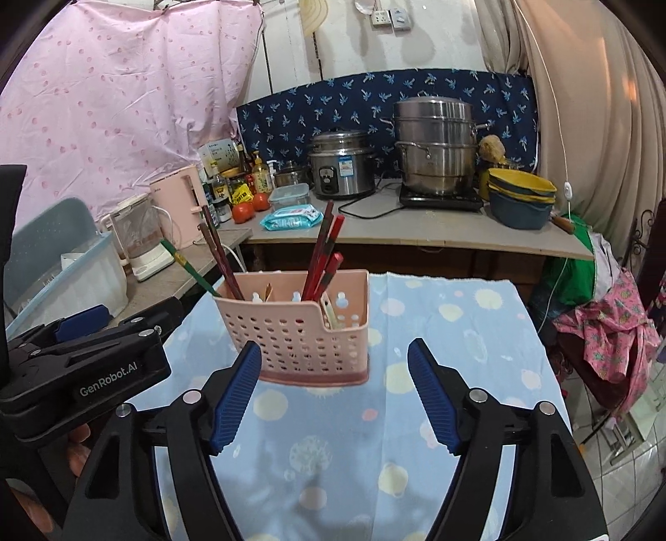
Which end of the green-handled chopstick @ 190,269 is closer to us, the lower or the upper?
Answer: upper
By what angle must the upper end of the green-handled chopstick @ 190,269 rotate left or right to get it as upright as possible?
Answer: turn it right by 20 deg
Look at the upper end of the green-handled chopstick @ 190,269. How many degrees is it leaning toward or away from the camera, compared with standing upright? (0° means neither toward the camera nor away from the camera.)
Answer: 0 deg
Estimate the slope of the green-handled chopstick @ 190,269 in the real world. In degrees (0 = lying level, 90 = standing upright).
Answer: 70 deg
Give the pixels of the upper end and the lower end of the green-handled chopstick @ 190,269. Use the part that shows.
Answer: 162,239 and 219,298
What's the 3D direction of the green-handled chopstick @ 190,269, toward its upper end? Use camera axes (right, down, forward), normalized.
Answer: [-0.36, -0.65, -0.67]
